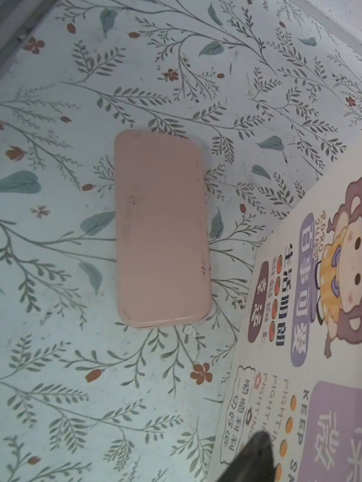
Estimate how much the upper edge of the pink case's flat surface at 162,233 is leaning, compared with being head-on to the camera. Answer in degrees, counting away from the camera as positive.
16
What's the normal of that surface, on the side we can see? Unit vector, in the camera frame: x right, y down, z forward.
(0.01, -0.26, -0.97)
